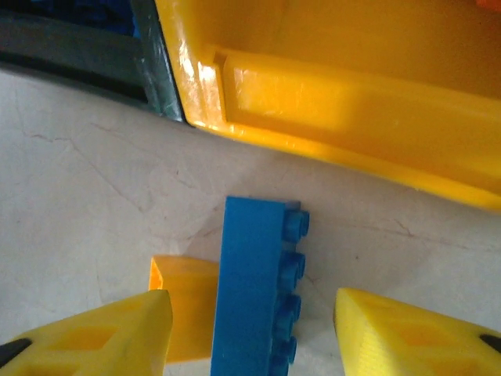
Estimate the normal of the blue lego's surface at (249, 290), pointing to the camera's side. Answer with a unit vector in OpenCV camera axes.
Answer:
(-0.31, -0.02, -0.95)
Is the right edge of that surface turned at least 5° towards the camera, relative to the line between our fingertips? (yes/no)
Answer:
Yes.
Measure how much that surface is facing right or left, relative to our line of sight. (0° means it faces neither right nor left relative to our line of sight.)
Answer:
Left by 19°.
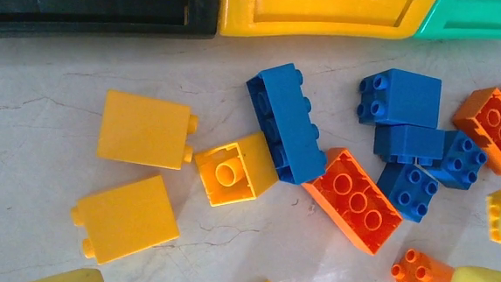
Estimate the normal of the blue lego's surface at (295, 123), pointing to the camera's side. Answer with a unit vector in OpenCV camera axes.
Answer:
(0.24, -0.02, -0.97)
